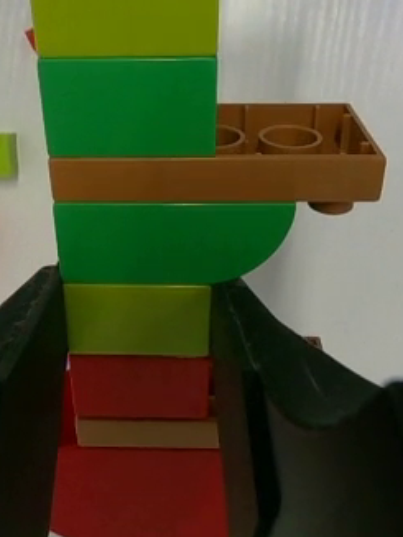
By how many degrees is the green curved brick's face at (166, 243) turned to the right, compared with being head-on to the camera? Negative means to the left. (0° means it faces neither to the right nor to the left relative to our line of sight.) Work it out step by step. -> Normal (right, down, forward): x=0.00, y=0.56, z=-0.83
Result: -3
